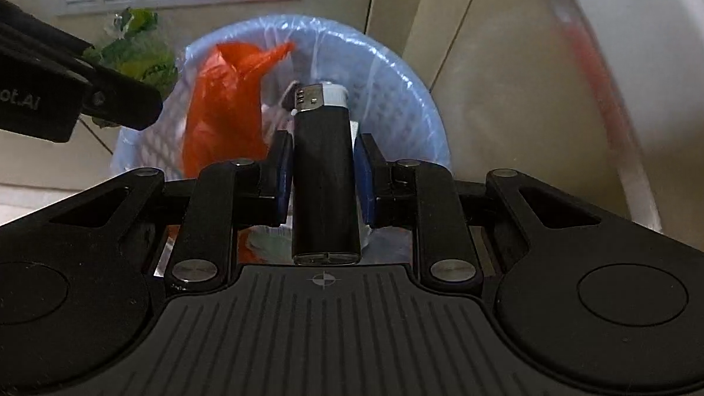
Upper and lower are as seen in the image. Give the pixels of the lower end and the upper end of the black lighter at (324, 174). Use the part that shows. (327, 265) and (321, 82)
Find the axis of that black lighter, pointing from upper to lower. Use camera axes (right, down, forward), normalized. [0.07, 0.84, -0.53]
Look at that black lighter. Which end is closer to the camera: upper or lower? Lower.
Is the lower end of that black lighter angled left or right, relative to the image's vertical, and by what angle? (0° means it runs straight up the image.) Right by 2°.
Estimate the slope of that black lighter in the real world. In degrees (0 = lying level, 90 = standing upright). 17°.
